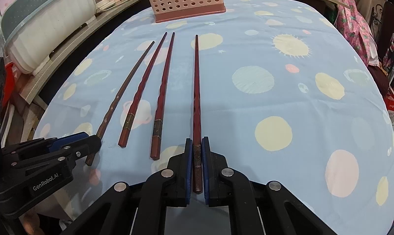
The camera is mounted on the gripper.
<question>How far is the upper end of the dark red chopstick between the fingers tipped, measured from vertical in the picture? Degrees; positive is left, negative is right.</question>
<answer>0</answer>
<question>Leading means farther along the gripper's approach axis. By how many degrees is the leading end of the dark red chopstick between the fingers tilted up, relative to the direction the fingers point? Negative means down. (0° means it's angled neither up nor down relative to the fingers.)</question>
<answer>36</answer>
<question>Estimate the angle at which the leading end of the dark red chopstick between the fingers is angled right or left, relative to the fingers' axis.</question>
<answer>1 degree left</answer>
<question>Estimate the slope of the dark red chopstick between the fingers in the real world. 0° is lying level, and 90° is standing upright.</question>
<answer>1 degree</answer>
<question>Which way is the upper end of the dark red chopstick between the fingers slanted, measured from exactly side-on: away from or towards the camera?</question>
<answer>away from the camera</answer>
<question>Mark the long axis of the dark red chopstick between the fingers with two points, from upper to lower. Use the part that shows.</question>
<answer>(196, 35) and (197, 193)</answer>
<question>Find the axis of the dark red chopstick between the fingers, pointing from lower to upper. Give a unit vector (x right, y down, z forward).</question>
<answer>(0.00, -0.83, 0.56)</answer>
